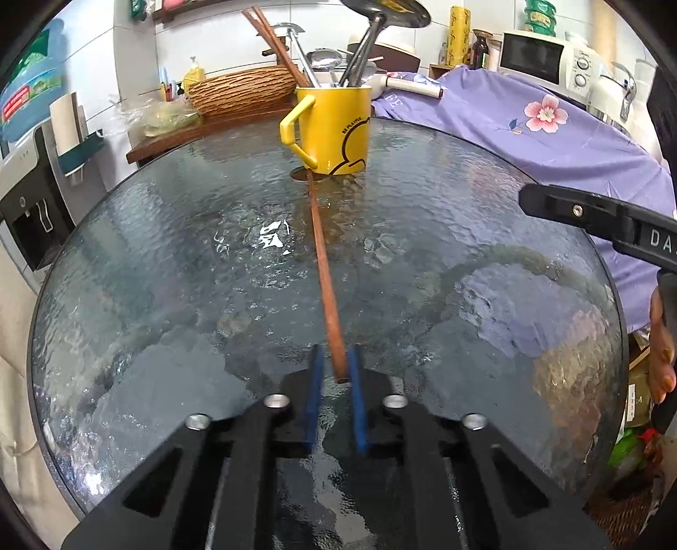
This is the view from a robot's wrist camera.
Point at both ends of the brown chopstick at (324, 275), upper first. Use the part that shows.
(308, 169) and (343, 382)
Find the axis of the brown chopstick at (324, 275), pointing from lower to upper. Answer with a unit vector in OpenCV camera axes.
x=-0.15, y=-0.70, z=0.69
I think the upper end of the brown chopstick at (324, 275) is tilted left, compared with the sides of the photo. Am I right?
yes
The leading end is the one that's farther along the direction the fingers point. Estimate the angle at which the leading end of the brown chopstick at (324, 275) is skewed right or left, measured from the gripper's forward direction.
left by 10°
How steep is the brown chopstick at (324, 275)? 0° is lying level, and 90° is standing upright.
1°
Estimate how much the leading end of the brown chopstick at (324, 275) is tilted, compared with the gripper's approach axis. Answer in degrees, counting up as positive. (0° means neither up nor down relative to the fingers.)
32
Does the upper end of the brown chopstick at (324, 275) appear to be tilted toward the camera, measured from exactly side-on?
no
